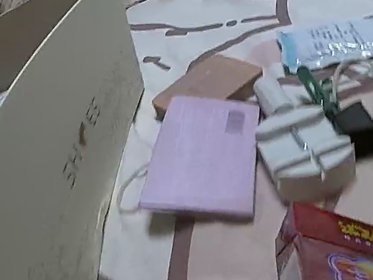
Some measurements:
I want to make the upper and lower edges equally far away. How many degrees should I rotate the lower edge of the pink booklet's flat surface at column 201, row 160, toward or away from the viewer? turn it away from the viewer by 41°
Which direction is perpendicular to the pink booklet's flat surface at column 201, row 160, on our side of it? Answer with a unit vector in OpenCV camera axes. x=-0.02, y=-0.69, z=-0.72
